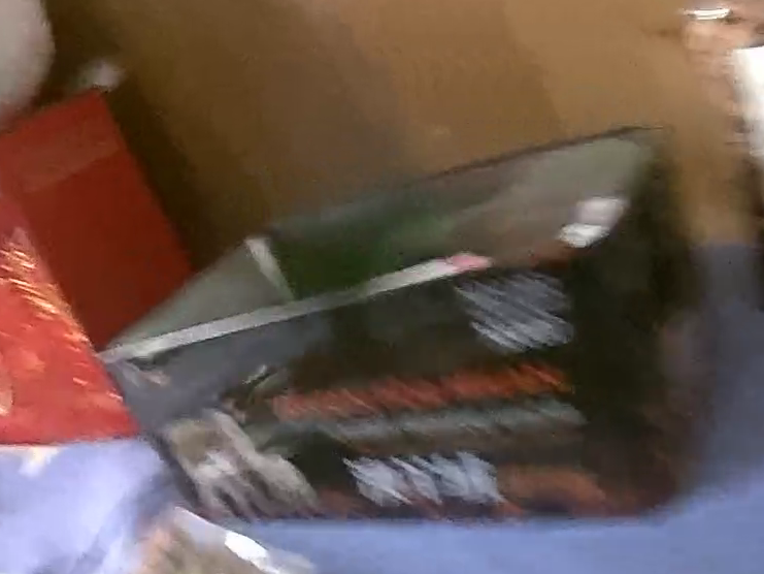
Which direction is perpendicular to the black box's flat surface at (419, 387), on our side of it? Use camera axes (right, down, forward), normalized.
x=-0.43, y=0.44, z=-0.79
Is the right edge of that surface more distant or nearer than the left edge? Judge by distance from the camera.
nearer
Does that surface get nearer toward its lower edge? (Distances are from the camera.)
no
